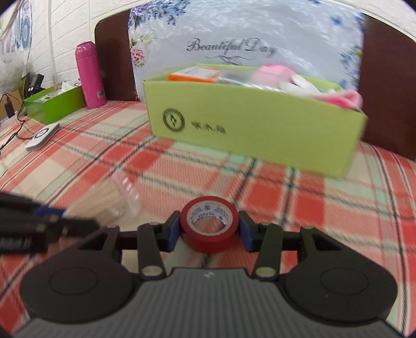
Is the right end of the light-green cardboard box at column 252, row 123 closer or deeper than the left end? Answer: closer
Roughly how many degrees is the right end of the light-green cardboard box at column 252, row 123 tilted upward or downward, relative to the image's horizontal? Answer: 12 degrees down
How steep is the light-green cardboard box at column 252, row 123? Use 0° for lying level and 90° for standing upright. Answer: 1 degree
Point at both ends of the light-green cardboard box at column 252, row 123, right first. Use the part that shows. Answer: column 360, row 154 and column 140, row 105
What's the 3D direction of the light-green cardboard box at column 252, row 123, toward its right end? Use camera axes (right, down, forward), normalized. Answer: [0.91, 0.26, -0.32]
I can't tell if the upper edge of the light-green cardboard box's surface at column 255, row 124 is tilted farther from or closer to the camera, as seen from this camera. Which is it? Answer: closer
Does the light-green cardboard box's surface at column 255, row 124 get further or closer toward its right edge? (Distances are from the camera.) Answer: closer
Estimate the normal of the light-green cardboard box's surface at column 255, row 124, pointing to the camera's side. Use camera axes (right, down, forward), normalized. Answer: [-0.41, 0.60, -0.68]
